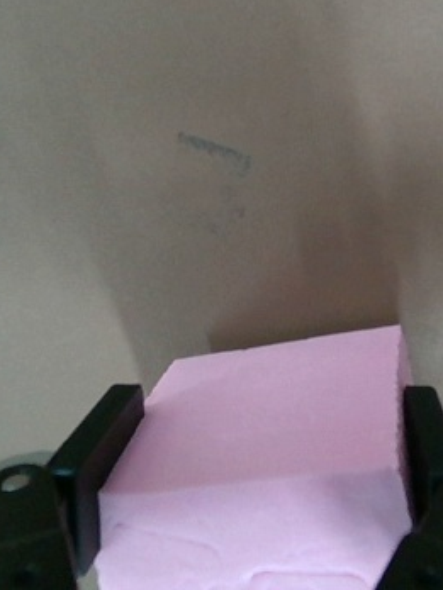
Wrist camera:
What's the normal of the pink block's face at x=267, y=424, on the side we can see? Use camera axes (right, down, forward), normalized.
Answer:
(-0.23, -0.92, -0.32)
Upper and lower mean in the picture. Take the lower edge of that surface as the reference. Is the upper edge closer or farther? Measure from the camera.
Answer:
farther
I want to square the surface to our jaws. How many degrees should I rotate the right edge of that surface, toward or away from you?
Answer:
turn it away from me by 10 deg
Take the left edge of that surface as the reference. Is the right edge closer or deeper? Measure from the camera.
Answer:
closer
